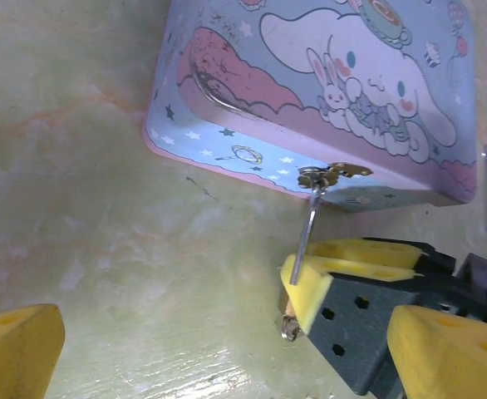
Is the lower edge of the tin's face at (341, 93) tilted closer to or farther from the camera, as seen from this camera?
Closer.

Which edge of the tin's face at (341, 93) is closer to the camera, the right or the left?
Left.

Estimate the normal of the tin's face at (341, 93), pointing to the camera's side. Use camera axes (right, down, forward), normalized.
[0.52, -0.13, -0.84]

